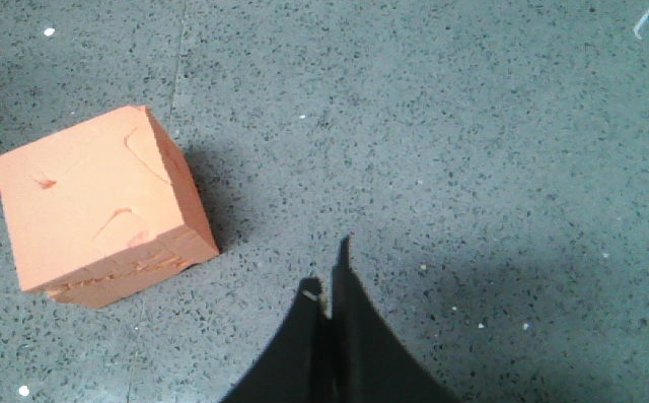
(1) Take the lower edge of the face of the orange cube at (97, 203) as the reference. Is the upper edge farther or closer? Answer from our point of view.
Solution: Farther
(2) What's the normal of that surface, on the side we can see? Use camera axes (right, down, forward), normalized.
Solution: (-0.03, -0.31, -0.95)
